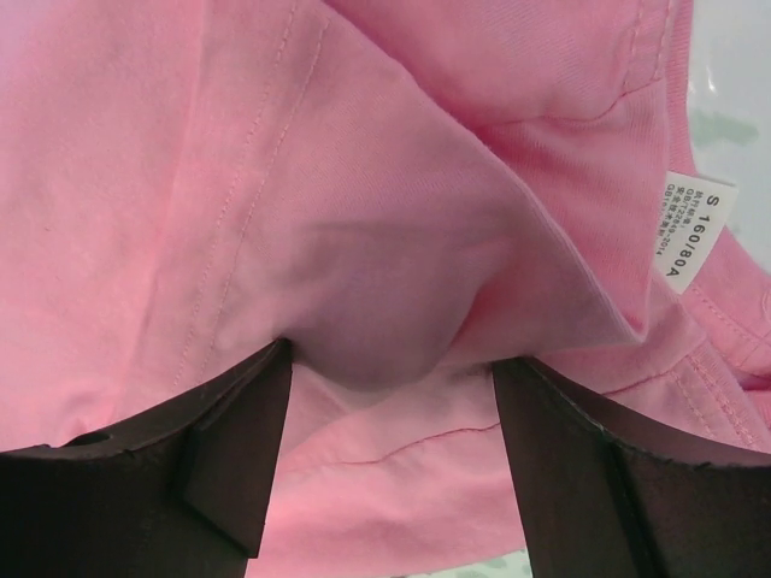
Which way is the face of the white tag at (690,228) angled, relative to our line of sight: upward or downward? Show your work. Normal (right, down, forward): x=-0.09, y=0.46, z=-0.88
Result: down
